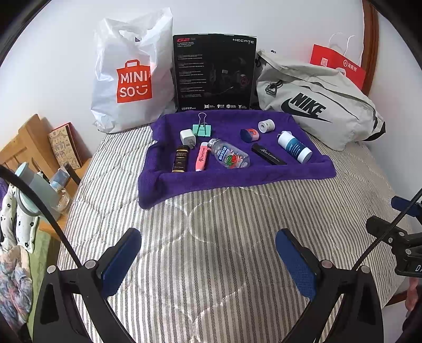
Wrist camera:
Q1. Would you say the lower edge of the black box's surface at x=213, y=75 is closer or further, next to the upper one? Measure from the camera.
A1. Further.

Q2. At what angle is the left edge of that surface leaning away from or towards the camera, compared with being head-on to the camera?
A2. 6° towards.

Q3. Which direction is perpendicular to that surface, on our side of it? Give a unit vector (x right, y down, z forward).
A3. x=0.09, y=0.72, z=-0.69

